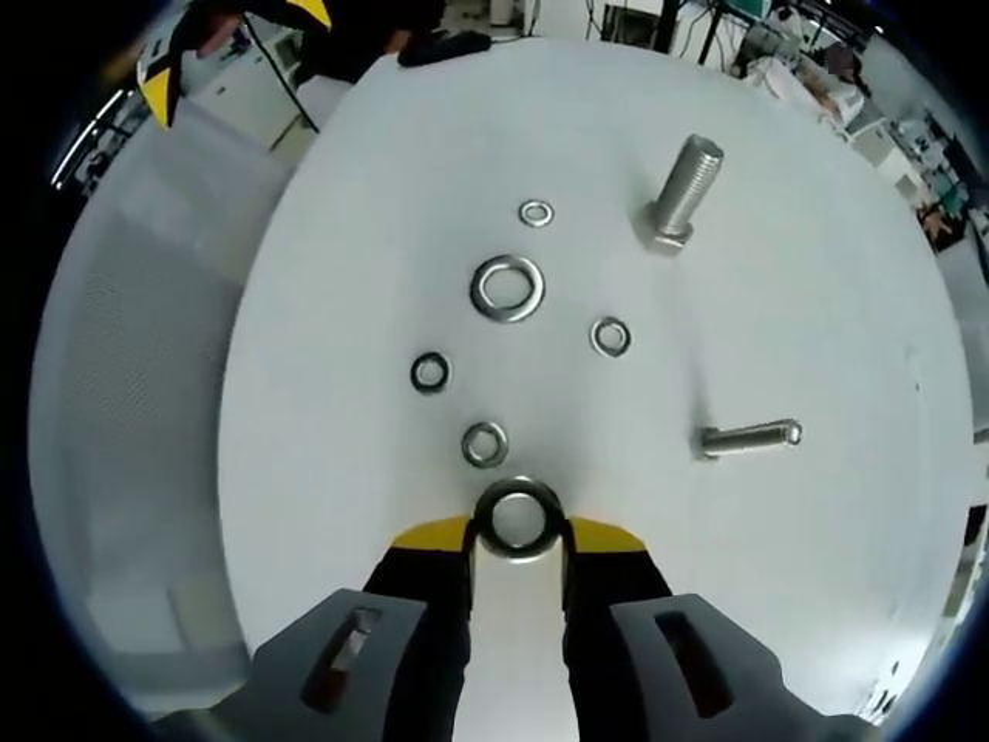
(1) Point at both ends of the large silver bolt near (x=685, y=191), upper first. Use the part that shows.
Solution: (x=707, y=138) and (x=661, y=243)
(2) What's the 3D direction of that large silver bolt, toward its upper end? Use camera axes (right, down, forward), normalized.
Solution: [-0.10, -0.31, -0.94]
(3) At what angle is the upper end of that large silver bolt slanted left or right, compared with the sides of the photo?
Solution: right by 24°
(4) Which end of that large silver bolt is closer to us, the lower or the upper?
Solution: upper
